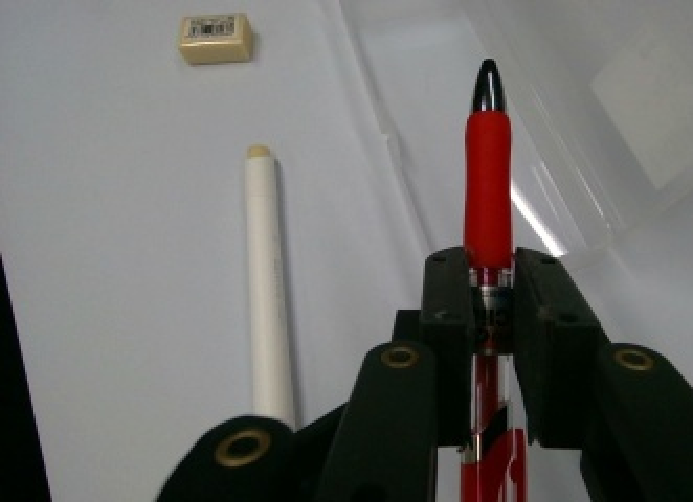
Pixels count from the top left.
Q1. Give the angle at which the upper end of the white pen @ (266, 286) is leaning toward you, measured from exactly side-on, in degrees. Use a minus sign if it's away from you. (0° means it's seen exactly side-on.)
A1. -25

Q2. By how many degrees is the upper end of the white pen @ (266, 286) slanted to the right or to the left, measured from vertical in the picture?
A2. Left by 3 degrees.

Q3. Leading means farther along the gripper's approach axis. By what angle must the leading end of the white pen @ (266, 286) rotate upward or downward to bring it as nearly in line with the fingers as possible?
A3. Turn it down by 47 degrees.

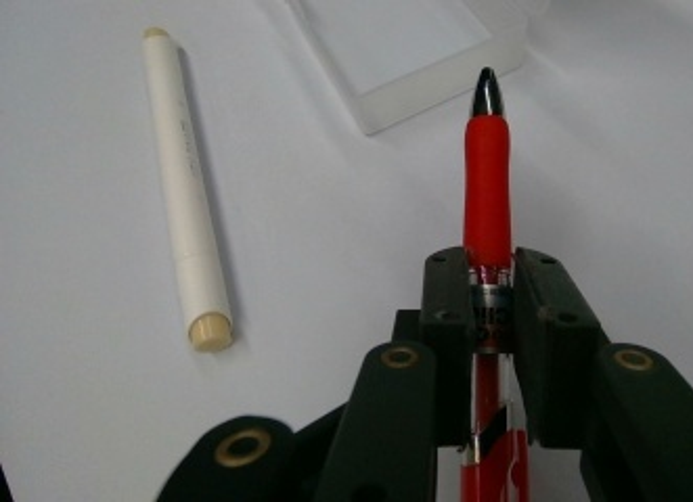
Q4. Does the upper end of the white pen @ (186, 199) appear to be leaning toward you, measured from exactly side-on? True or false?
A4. False.

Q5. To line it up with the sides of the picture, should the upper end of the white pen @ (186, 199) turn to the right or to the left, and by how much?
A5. Turn it right by 10 degrees.

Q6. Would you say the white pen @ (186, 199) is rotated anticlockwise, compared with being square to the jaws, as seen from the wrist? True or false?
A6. True.

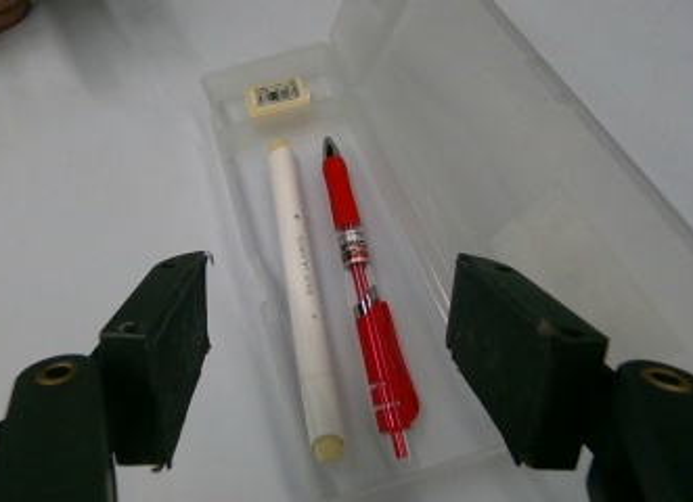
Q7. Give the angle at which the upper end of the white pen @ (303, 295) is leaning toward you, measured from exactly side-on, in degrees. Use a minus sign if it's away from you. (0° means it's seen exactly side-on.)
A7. -28

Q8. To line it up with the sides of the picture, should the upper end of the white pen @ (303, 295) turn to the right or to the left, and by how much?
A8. Turn it right by 9 degrees.

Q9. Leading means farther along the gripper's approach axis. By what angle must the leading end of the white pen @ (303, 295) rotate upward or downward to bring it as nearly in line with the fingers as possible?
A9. Turn it down by 41 degrees.

